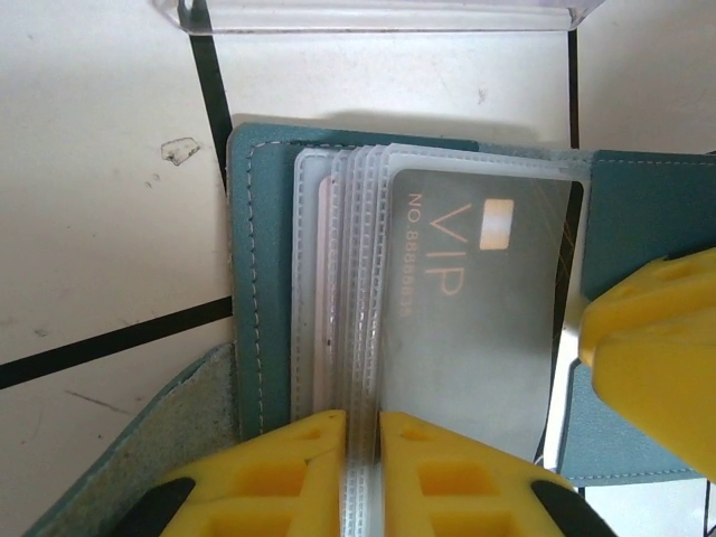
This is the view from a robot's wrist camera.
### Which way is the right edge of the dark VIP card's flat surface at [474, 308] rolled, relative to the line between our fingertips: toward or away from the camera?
away

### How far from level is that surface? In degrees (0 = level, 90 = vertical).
5°

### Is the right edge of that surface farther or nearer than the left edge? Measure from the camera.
farther

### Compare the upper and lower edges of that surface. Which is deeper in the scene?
the lower edge

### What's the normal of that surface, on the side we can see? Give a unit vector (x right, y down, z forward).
x=0.43, y=0.23, z=-0.87

